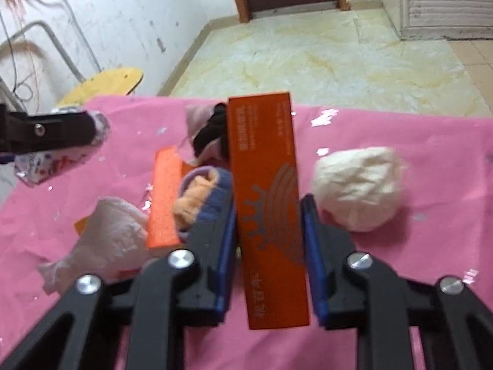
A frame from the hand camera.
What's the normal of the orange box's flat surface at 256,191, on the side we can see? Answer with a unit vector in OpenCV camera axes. x=-0.07, y=0.07, z=-1.00
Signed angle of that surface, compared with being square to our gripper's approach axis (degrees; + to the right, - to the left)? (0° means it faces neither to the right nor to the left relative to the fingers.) 0
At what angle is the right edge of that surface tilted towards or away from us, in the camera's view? Towards us by 2 degrees
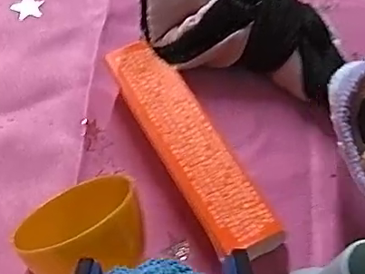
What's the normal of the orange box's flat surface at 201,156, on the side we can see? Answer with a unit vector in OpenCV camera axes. x=0.21, y=-0.56, z=-0.80
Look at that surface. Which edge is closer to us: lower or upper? The lower edge
